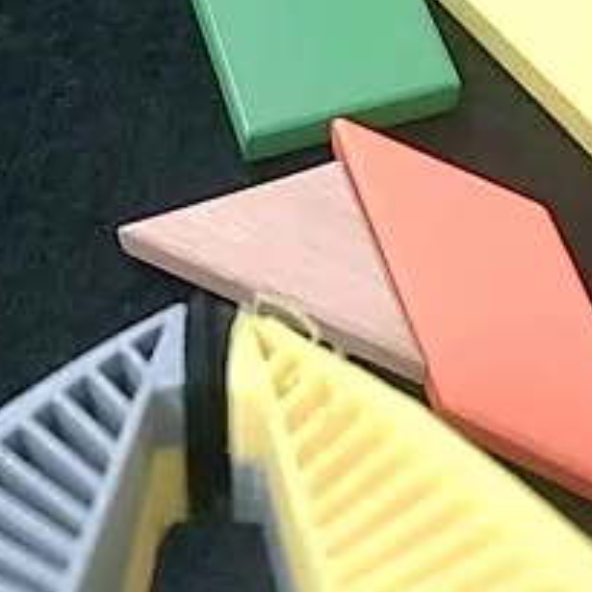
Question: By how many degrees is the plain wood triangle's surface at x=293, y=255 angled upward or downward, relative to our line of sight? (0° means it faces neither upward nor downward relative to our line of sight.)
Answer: 26° up

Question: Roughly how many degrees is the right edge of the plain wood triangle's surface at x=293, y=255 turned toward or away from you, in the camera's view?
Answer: 2° toward

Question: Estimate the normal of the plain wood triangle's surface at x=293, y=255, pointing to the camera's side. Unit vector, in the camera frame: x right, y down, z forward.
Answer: [-0.04, -0.40, -0.91]

